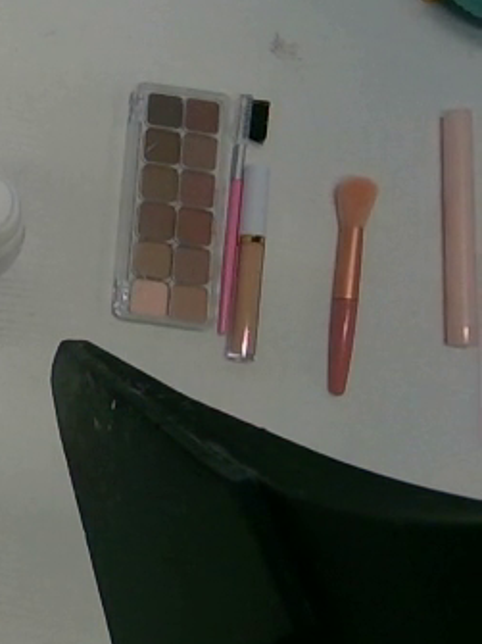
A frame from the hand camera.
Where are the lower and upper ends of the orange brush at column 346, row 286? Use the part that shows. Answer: column 335, row 395 and column 357, row 177
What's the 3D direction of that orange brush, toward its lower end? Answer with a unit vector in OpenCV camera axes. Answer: x=-0.13, y=0.98, z=-0.18
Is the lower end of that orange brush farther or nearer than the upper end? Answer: nearer
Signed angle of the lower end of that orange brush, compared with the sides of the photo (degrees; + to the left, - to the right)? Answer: 6
